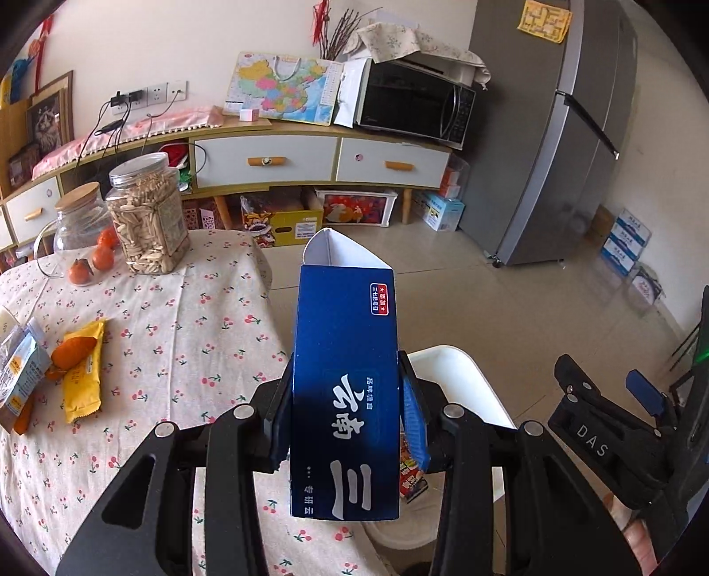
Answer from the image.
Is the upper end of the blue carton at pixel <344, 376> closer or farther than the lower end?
farther

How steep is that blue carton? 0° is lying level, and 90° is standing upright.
23°

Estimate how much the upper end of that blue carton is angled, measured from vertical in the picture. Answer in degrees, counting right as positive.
-1

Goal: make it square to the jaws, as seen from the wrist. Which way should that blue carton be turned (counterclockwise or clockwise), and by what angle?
turn it 1° clockwise

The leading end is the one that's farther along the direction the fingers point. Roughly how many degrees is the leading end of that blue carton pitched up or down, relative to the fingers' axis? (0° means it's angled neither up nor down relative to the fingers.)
49° up

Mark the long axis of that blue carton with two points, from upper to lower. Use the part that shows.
<343, 228> and <347, 521>

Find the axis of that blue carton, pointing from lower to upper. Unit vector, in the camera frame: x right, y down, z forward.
(-0.03, -0.90, 0.44)

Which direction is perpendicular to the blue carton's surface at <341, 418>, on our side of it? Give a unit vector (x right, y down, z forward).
(0.11, -0.43, -0.90)

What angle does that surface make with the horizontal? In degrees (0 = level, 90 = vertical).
25°

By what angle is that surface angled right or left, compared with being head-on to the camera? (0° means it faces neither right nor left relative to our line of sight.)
4° right

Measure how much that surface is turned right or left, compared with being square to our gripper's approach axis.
6° right

